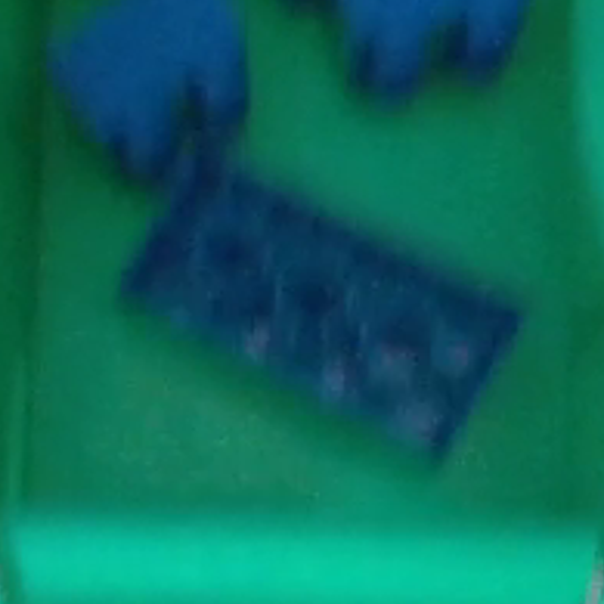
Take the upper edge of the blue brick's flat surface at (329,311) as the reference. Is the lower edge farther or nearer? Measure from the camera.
nearer
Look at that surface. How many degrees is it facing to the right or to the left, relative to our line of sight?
left by 3 degrees
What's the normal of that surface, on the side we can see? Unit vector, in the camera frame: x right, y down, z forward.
x=-0.07, y=-0.25, z=-0.97
